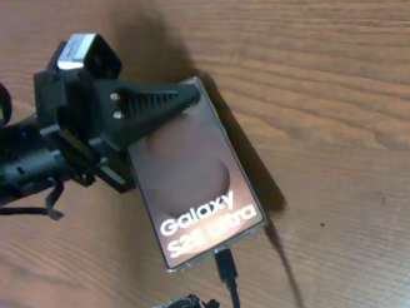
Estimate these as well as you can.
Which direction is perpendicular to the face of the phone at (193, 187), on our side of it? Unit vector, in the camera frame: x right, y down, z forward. (-0.34, -0.45, -0.82)
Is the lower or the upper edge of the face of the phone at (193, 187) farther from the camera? the upper edge
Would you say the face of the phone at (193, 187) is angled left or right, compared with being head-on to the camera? left
